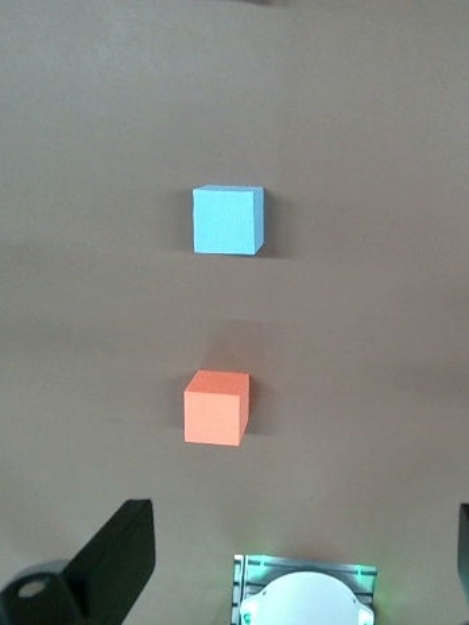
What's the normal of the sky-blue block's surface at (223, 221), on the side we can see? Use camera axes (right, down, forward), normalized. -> x=-0.18, y=0.29, z=-0.94
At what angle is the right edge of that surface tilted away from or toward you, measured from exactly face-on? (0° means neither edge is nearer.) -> 11 degrees toward.
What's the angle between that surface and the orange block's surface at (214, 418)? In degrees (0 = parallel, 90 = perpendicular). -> 4 degrees.
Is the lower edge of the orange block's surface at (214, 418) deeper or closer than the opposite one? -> Deeper.
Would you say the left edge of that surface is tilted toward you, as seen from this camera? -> No.
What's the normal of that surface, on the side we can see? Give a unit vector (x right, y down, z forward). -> x=-0.15, y=0.24, z=-0.96
